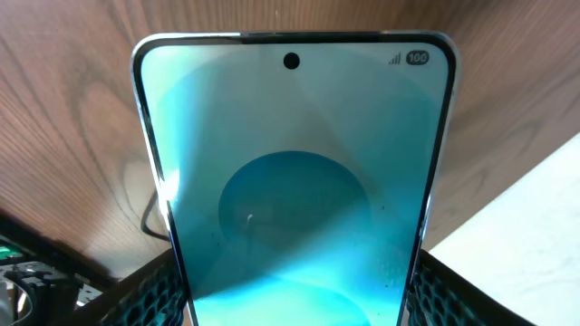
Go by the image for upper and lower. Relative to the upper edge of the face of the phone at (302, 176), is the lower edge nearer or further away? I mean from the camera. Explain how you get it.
Normal (right, down, forward): [-0.07, 0.39, -0.92]
Result: Further away.

